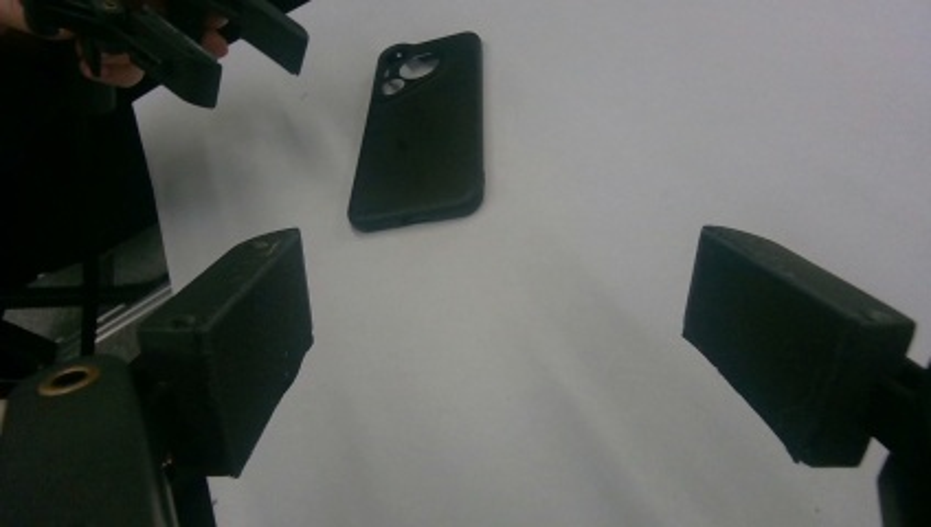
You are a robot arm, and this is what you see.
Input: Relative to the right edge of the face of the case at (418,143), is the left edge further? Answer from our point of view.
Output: Yes.
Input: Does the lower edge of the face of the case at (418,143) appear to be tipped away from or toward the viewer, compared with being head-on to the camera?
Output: Toward.
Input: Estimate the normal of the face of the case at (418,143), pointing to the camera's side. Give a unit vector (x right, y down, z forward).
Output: x=-0.26, y=-0.54, z=-0.80
